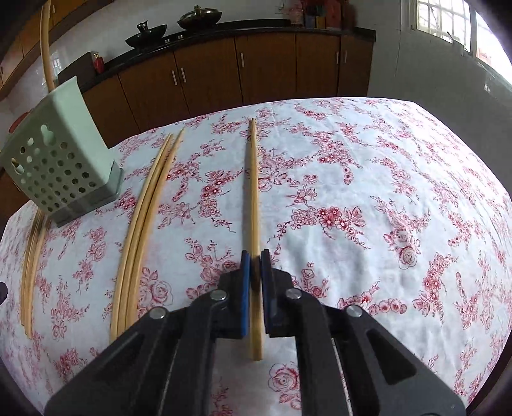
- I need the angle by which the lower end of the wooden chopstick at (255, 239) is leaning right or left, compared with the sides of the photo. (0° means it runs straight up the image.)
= 1° right
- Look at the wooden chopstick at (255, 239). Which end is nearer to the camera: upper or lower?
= the lower end
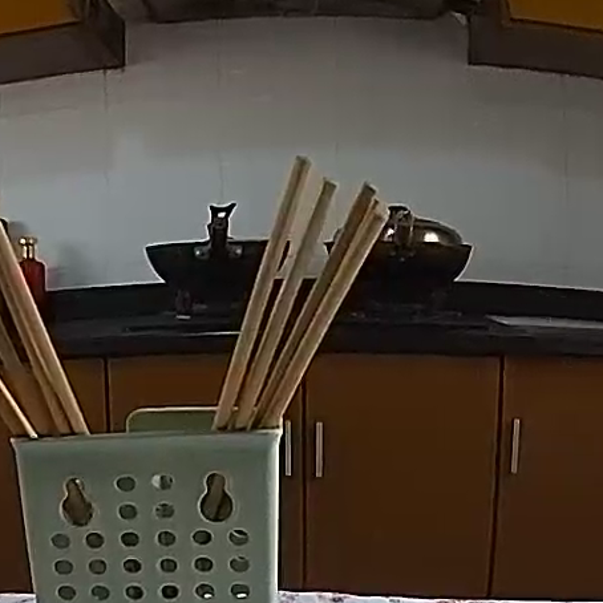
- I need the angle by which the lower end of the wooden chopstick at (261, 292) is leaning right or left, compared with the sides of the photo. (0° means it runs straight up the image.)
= 17° left
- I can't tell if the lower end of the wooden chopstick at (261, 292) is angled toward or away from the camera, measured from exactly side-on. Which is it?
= away from the camera
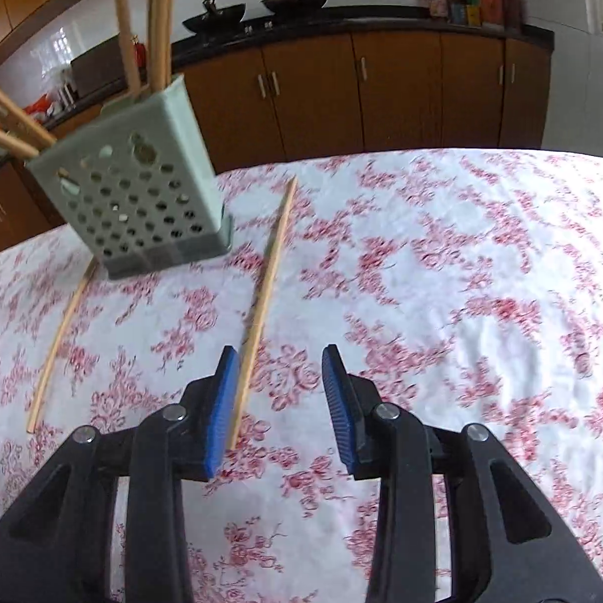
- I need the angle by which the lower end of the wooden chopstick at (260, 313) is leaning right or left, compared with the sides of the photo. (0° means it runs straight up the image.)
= 14° left
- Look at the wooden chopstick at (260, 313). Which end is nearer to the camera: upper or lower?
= the lower end
